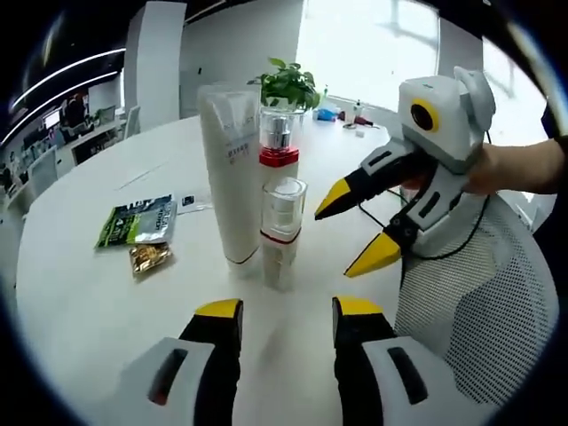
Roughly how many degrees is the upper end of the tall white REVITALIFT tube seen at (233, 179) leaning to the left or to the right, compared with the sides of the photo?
5° to the left
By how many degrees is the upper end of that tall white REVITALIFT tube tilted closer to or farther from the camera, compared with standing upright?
2° farther from the camera
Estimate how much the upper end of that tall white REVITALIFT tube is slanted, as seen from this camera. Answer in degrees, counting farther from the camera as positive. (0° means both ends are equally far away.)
-35
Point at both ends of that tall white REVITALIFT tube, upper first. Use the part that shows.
(230, 83) and (246, 274)
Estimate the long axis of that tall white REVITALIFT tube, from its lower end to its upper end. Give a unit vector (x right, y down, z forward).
(0.05, -0.80, -0.60)
